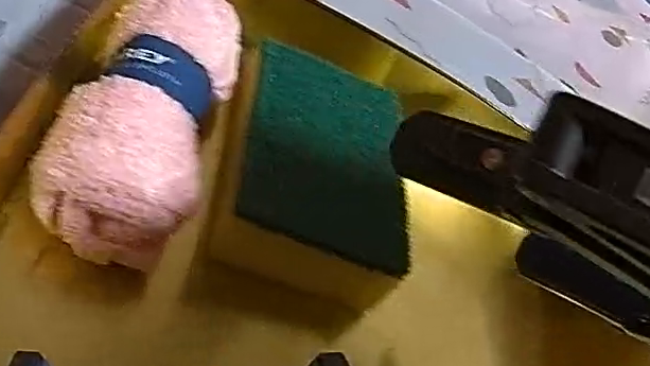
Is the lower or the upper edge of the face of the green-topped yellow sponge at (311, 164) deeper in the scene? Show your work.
Normal (right, down, forward): x=0.48, y=-0.57, z=-0.67
Result: upper
